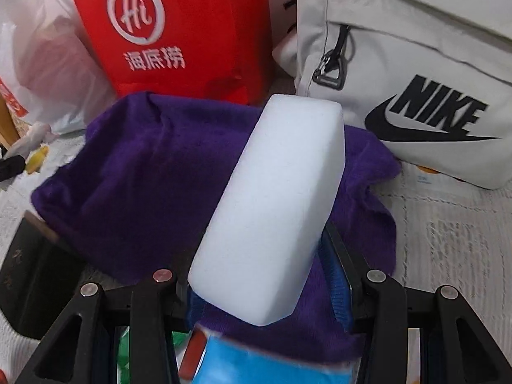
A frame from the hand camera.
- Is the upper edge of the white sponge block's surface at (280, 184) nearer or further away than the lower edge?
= Further away.
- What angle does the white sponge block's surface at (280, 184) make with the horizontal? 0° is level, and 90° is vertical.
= 13°.
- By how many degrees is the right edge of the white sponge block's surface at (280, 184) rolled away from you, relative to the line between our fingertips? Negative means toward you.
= -12
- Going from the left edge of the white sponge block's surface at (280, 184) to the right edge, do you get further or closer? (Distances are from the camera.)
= Closer.
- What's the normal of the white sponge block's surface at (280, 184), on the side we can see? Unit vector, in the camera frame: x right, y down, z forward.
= [-0.25, -0.34, -0.90]
